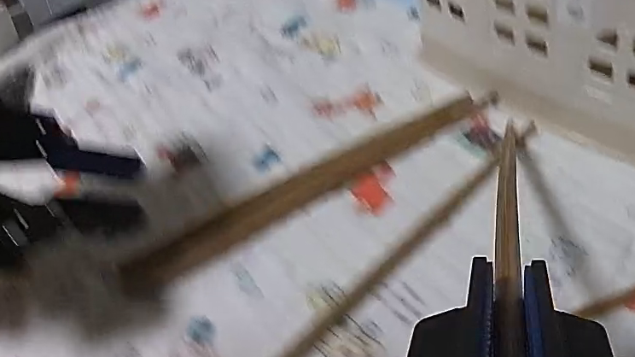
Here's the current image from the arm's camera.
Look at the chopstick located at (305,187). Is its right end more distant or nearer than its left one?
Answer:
More distant.
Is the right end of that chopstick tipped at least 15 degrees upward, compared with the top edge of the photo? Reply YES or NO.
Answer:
YES
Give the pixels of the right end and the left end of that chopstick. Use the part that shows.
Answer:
(492,90) and (123,287)
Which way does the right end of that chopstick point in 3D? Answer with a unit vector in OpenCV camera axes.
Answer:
[0.88, -0.45, 0.16]
